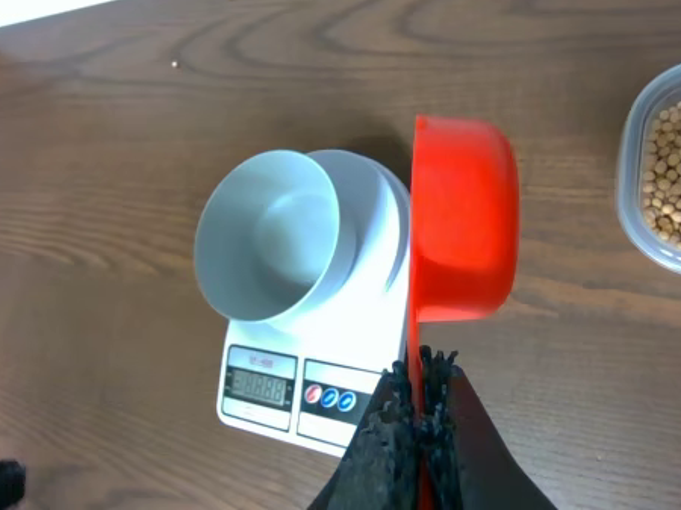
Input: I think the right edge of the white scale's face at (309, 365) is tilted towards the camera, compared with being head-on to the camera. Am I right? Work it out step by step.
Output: Normal (right, down, forward): x=-0.52, y=-0.10, z=-0.85
Result: yep
